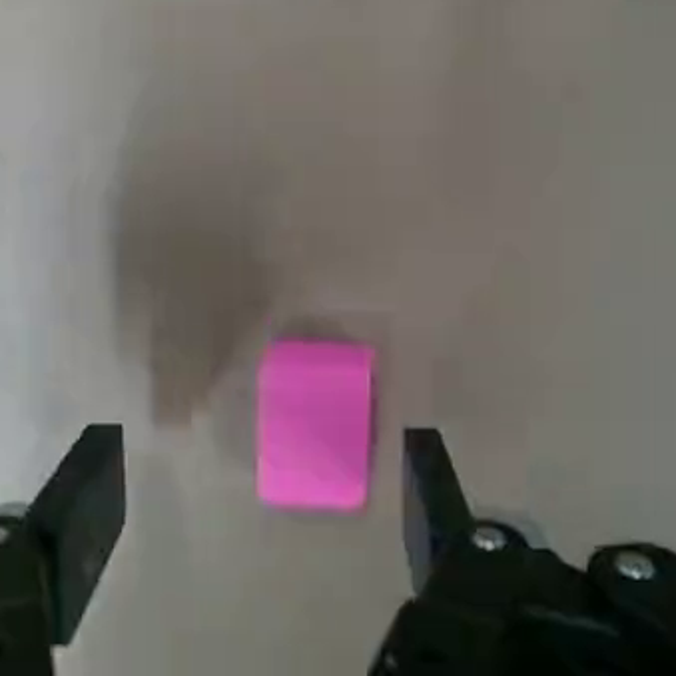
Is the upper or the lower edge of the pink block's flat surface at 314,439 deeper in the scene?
Lower
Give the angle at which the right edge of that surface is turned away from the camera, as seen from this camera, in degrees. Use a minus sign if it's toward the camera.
-3
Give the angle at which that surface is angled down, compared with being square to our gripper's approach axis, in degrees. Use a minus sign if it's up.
1
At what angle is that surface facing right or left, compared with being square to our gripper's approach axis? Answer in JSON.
{"direction": "left", "degrees": 2}
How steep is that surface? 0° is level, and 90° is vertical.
3°
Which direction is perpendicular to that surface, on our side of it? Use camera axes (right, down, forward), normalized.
(-0.02, 0.31, -0.95)
